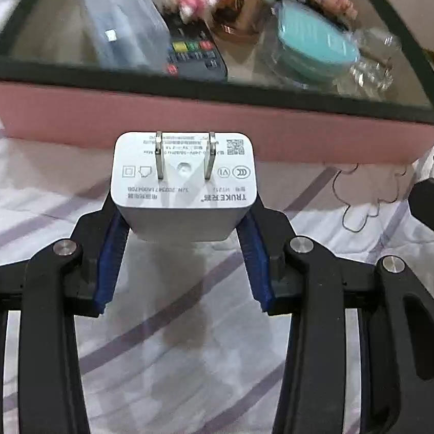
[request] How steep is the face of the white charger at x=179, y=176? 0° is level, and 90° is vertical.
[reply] 13 degrees
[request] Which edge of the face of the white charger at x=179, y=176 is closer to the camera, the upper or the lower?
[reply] the lower edge
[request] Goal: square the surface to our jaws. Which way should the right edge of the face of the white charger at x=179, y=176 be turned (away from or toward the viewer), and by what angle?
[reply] turn it away from the viewer by 1 degree
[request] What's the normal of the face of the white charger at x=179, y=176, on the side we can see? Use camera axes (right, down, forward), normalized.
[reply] [0.11, -0.15, -0.98]
